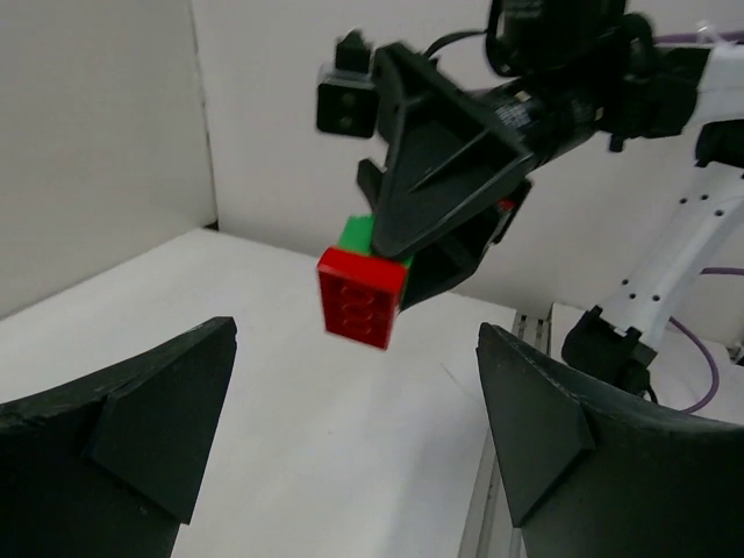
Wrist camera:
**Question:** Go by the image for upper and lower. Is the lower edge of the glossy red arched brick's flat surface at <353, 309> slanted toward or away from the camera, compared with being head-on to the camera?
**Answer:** Away from the camera.

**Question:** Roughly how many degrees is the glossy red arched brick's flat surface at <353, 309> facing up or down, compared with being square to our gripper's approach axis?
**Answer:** Down by 3 deg.

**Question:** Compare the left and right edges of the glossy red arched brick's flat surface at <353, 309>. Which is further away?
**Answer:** The left edge.

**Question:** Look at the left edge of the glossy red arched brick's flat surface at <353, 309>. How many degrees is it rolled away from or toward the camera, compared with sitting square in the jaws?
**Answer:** Away from the camera by 14 deg.

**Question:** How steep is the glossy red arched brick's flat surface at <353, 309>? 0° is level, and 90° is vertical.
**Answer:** 65 deg.

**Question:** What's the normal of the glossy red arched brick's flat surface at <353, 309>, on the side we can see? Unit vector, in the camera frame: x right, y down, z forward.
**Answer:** [-0.25, 0.77, -0.59]

